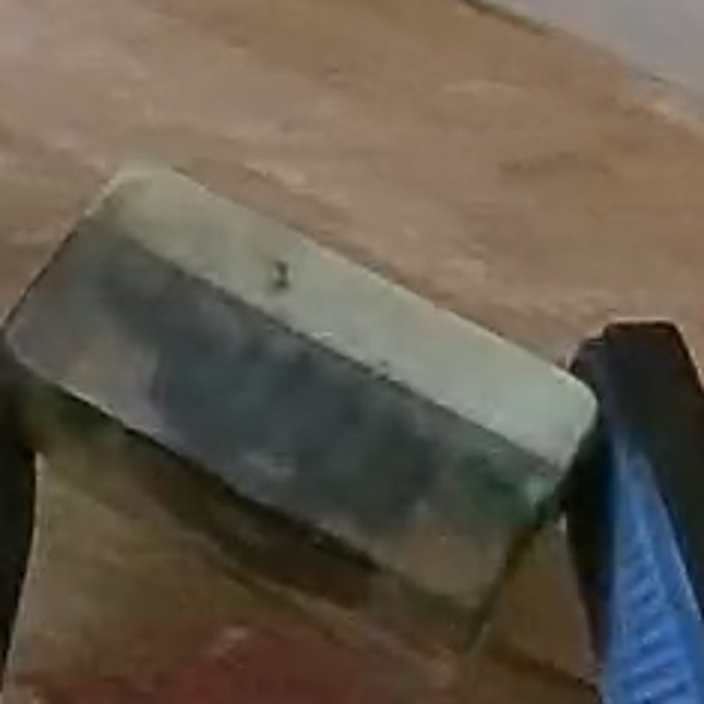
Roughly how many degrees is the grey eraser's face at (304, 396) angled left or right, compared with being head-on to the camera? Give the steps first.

Normal (right, down, forward): (-0.10, -0.17, -0.98)
Result: 7 degrees left

